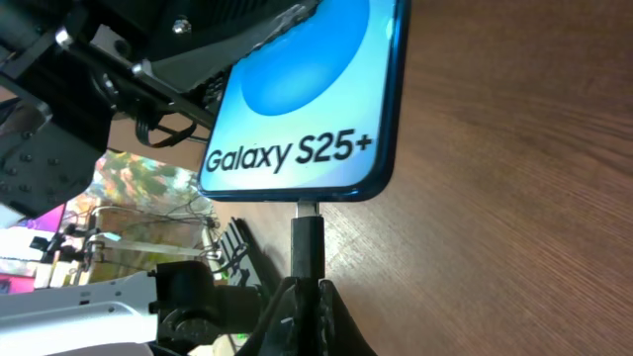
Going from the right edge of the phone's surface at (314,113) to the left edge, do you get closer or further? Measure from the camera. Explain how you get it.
Normal (right, down, forward): [-0.56, -0.34, -0.76]
Result: further
